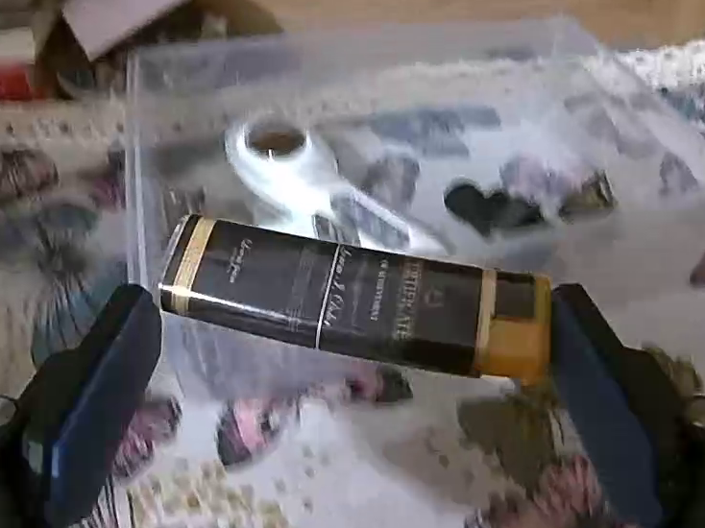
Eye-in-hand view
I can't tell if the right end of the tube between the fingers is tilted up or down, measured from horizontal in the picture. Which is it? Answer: down
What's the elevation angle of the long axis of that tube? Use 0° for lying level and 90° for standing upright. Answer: 1 degree
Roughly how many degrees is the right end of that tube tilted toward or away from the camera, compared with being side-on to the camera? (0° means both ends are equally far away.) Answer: toward the camera by 4 degrees
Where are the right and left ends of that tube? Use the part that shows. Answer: (554, 338) and (165, 255)
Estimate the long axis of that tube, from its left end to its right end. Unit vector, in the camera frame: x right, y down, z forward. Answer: x=0.97, y=0.21, z=-0.09
